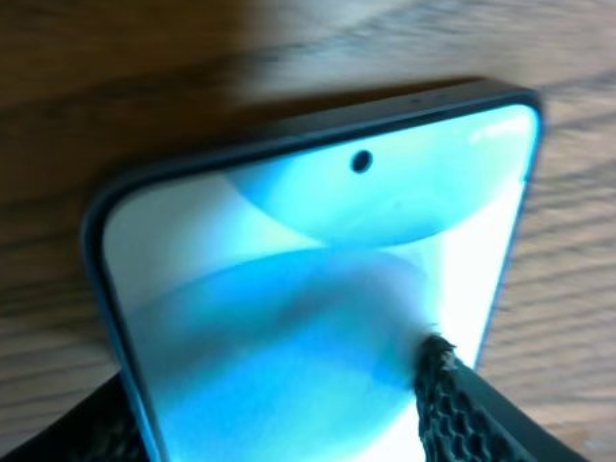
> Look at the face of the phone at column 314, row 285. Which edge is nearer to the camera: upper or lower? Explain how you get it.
Normal (right, down, forward): x=0.30, y=0.47, z=-0.83
Result: upper
